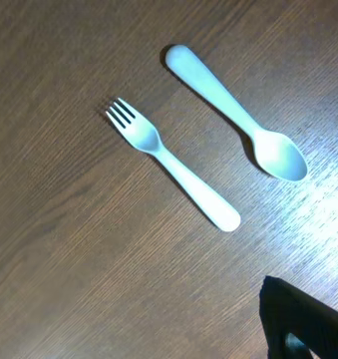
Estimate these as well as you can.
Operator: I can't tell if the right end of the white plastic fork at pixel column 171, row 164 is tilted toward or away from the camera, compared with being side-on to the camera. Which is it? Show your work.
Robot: Ends: right column 236, row 228; left column 111, row 105
Axis, left to right (right, down, forward): x=0.69, y=0.69, z=0.22
Result: Away.
